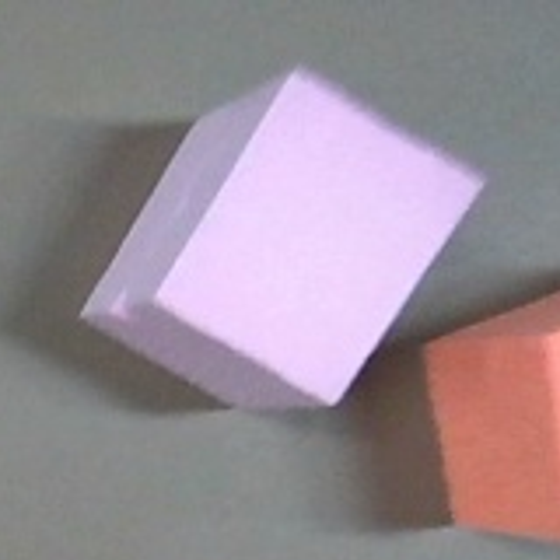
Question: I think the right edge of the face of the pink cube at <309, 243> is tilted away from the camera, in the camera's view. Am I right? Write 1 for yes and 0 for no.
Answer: 1

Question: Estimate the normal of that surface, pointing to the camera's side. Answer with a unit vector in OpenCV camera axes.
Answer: x=0.41, y=-0.06, z=-0.91

